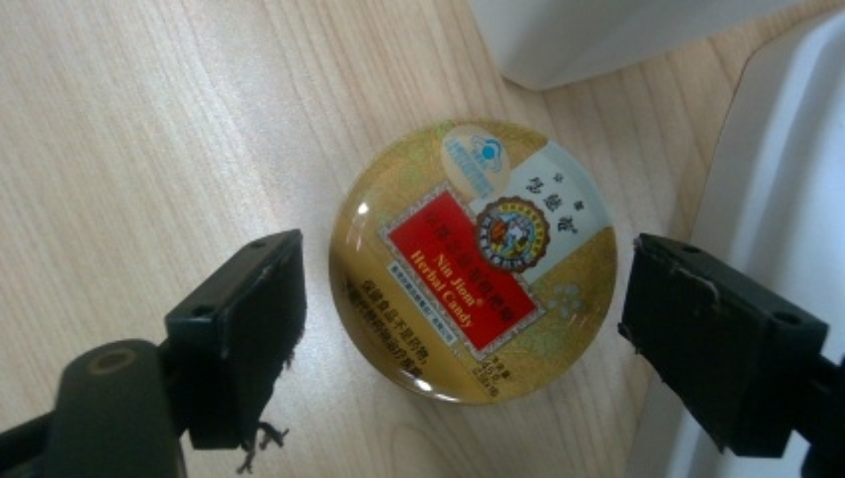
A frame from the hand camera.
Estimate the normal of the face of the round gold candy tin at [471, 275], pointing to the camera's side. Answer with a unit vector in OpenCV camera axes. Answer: (0.02, 0.07, -1.00)
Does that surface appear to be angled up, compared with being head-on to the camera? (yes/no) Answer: no
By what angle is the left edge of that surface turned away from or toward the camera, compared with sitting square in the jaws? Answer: 1° toward the camera
